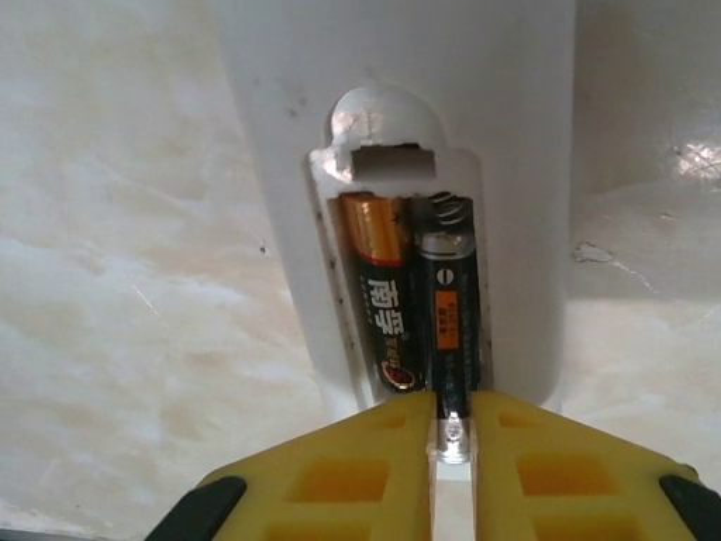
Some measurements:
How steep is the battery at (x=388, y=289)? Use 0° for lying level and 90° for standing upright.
0 degrees
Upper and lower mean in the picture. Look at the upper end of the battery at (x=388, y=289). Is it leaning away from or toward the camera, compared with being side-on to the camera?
Toward
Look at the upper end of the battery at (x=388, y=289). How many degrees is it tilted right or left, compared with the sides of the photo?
Left by 9 degrees
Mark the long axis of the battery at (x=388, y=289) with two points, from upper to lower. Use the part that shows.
(x=371, y=190) and (x=405, y=392)
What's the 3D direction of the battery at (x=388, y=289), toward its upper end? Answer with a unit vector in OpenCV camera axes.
(-0.16, -0.81, -0.56)
